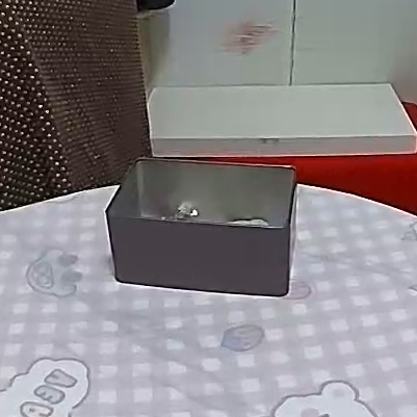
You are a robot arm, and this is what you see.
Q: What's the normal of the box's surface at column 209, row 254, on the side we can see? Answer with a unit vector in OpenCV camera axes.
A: x=-0.19, y=0.53, z=-0.83
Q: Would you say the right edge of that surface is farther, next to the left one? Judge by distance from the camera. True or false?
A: False
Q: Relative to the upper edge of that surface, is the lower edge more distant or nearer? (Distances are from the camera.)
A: More distant
